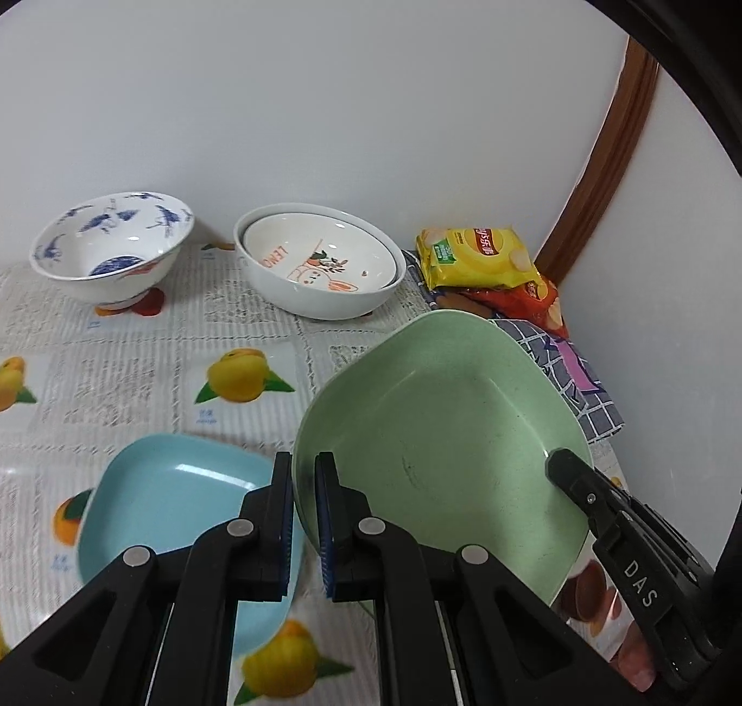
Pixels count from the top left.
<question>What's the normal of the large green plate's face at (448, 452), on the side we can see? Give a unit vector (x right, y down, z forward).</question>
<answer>[0.29, -0.49, -0.82]</answer>
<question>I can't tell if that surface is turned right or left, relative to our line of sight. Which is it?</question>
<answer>Right.</answer>
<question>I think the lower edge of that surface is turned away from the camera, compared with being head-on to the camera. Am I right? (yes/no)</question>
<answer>No.</answer>
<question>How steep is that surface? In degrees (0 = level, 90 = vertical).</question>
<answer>12°.</answer>
